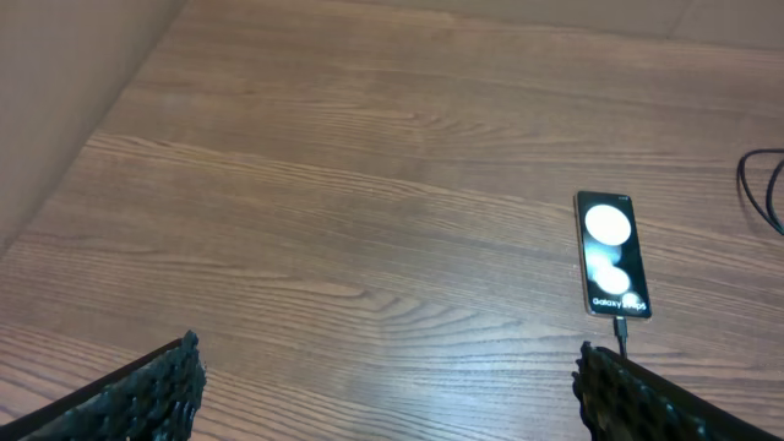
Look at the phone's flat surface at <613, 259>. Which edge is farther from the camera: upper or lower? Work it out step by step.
Normal (right, down, forward): x=-0.03, y=-0.48, z=-0.88
Result: The upper edge.

